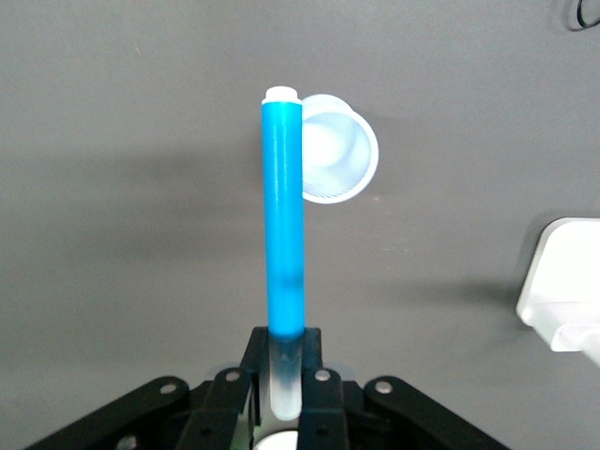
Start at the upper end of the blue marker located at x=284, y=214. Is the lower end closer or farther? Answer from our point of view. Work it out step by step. Ends: lower x=286, y=339; upper x=282, y=86
Axis, upper to lower (right, down, forward): x=0.01, y=0.98, z=0.22
Result: farther
